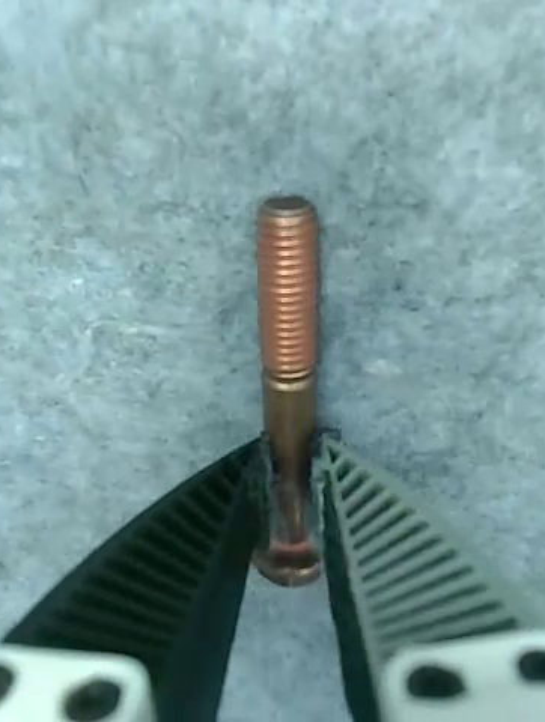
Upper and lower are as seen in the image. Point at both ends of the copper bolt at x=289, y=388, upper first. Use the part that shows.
x=289, y=197 and x=289, y=584

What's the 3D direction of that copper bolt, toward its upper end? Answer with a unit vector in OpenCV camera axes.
(-0.01, -0.89, -0.45)

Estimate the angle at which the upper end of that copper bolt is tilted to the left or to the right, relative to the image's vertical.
0 degrees.

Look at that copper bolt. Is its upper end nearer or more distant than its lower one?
Nearer.

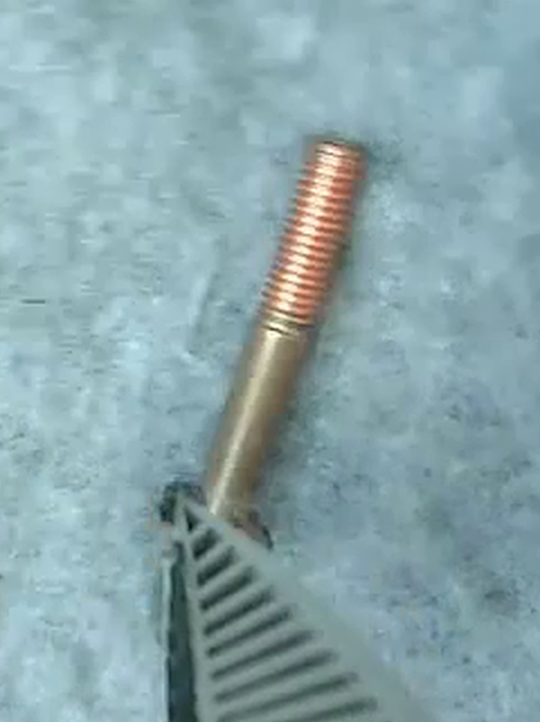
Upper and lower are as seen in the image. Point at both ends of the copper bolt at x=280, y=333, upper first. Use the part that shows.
x=343, y=141 and x=220, y=517

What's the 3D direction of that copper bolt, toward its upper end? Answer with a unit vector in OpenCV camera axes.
(0.29, -0.91, -0.29)

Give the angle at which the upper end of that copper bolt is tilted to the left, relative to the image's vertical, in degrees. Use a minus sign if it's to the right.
-18

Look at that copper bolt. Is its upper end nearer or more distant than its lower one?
Nearer.

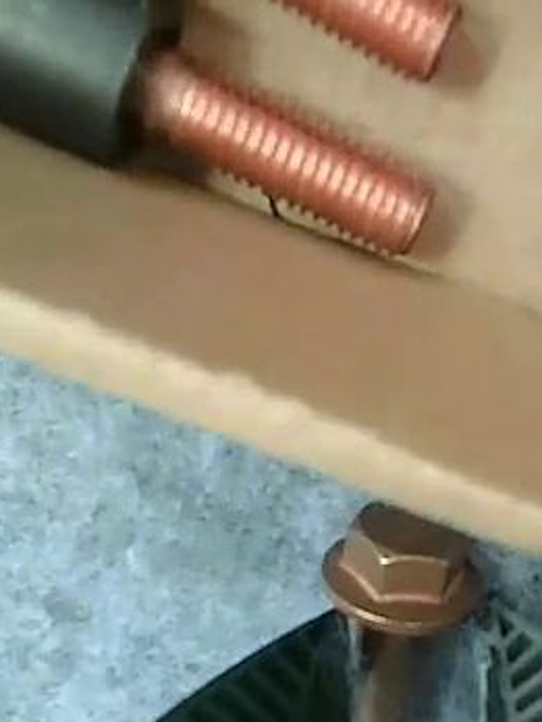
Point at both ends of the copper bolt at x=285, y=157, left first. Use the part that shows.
x=137, y=82 and x=421, y=226

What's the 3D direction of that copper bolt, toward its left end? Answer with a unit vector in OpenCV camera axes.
(-0.91, -0.41, -0.02)

